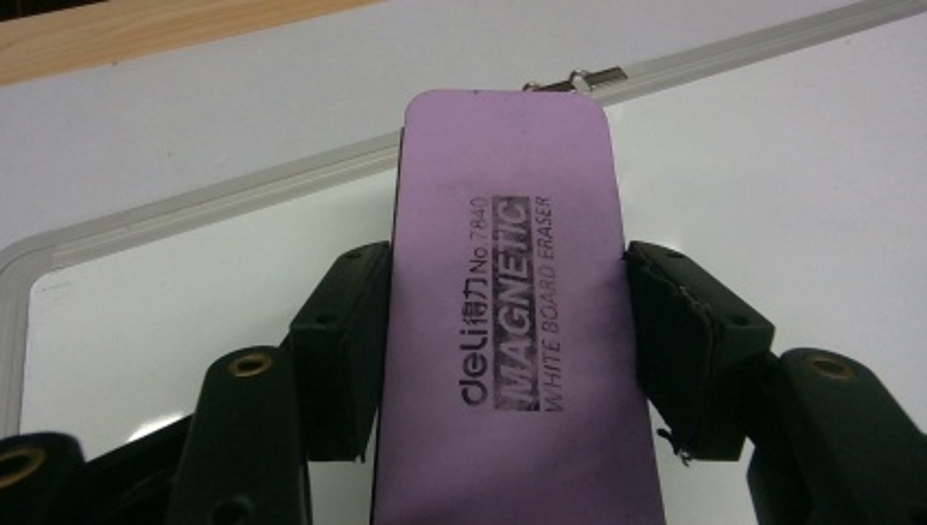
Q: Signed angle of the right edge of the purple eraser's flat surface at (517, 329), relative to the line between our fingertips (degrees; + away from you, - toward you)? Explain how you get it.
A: Normal (right, down, forward): [0.03, -0.41, -0.91]
Line between the fingertips: [1.00, 0.00, 0.00]
Result: 2
